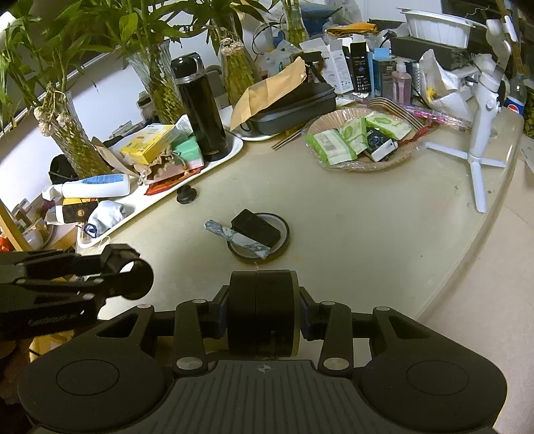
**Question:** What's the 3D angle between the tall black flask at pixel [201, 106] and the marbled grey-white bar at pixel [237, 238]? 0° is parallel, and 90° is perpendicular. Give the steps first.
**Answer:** Ends: upper [182, 55]; lower [221, 158]
Axis, lower to upper (right, down, forward): (-0.21, -0.69, -0.69)
Other ends: right [269, 254]; left [205, 223]
Other axis, left to right: (0.78, 0.30, -0.55)
Result: 90°.

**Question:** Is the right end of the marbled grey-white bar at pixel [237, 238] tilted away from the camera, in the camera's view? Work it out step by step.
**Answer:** Ends: right [269, 254]; left [205, 223]
Axis, left to right (right, down, forward): (0.78, 0.30, -0.55)
Result: No.

